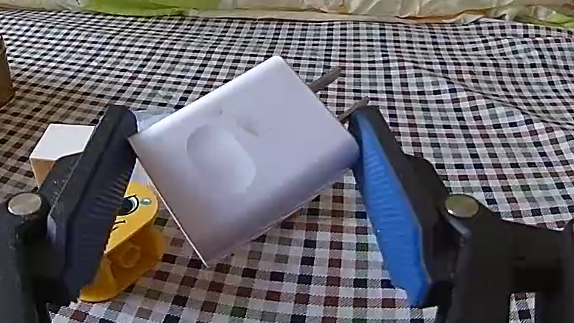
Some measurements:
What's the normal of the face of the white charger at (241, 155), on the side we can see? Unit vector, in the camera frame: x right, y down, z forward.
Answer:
x=0.09, y=-0.34, z=-0.94
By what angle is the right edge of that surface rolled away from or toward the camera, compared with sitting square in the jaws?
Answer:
0°.
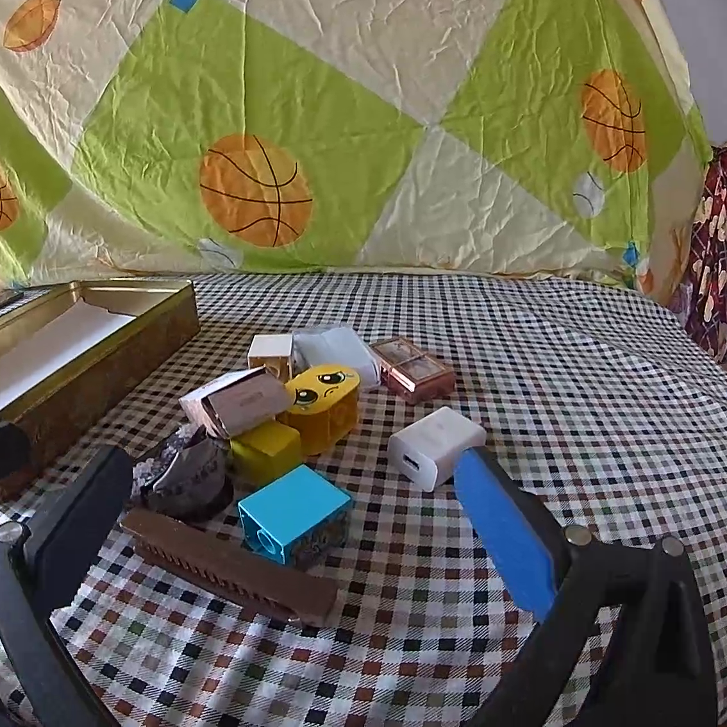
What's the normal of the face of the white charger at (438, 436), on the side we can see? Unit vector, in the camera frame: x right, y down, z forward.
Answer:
x=0.03, y=-0.89, z=-0.46
